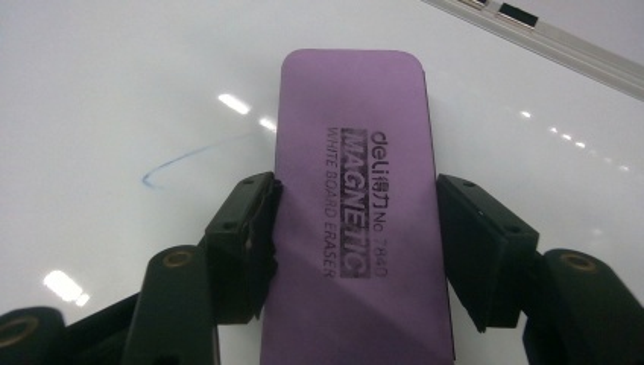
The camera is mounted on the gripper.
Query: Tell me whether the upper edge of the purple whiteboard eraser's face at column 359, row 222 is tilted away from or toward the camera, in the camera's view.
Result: away
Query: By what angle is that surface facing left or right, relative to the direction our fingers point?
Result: left by 3°
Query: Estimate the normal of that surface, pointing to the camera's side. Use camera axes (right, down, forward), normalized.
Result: [-0.03, -0.32, -0.95]
